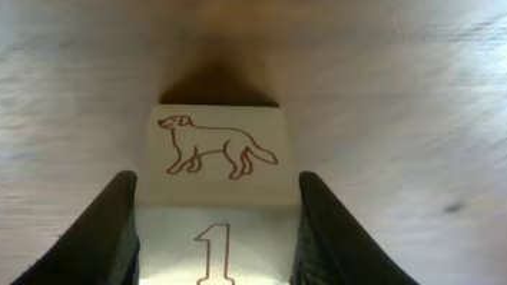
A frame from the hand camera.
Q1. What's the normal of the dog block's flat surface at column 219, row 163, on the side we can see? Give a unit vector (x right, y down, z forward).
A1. [0.07, -0.79, -0.61]

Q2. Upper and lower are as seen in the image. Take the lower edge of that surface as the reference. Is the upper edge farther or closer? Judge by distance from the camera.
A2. Farther.

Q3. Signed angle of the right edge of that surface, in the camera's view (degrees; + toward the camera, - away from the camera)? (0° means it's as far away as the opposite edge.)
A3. -3

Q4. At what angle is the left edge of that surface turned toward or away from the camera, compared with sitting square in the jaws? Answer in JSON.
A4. {"direction": "toward", "degrees": 1}

